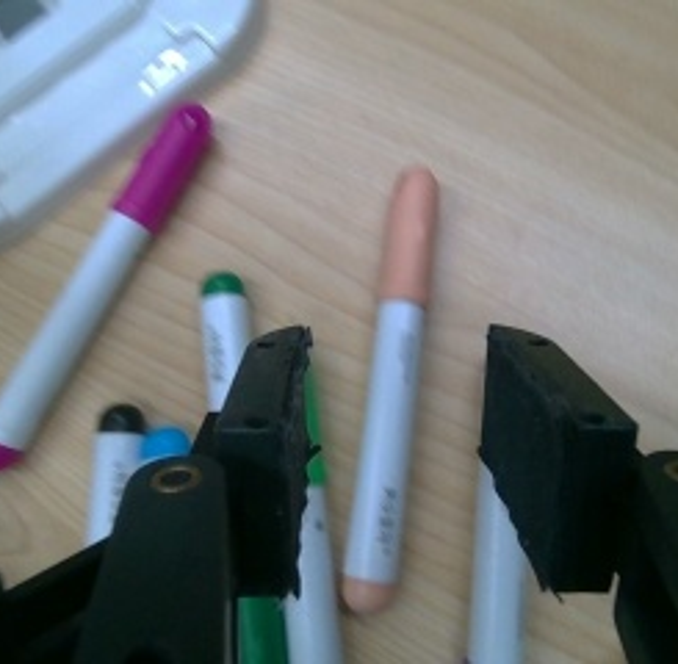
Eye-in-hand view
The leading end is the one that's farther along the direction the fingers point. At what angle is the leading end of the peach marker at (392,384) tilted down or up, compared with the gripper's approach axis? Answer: Up by 59 deg.
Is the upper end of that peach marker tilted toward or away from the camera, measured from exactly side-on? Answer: Away from the camera.
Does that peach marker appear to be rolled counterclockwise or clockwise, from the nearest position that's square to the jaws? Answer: Clockwise.
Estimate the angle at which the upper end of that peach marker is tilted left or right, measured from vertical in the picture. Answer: Right by 6 deg.
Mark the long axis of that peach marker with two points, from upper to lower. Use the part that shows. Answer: (416,167) and (365,613)
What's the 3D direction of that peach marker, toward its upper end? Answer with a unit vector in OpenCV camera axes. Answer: x=0.13, y=-0.97, z=0.22
